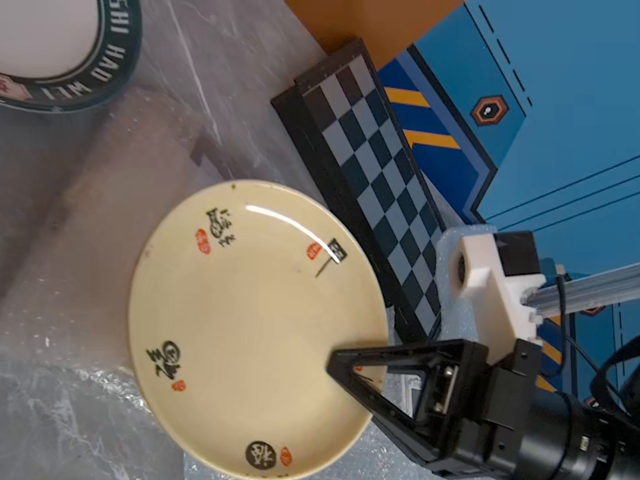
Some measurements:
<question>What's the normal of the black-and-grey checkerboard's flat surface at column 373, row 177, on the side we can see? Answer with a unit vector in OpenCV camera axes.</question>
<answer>[0.70, -0.32, -0.64]</answer>
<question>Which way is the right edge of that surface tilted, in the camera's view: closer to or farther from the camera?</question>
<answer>Farther.</answer>
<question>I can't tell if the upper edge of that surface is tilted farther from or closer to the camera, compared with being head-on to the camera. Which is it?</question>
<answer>Farther.</answer>
